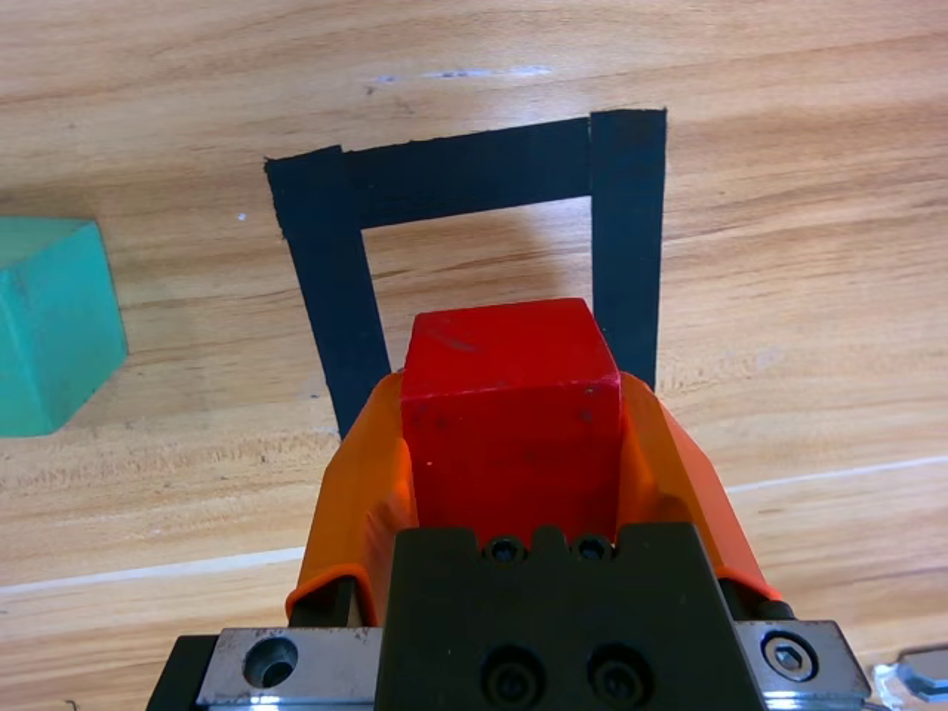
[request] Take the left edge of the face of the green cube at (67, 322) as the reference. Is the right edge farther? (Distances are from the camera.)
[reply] yes
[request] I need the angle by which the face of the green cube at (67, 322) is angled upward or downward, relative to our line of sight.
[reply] up by 1°
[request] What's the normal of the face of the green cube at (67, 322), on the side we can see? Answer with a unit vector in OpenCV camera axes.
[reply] (1.00, 0.01, 0.09)
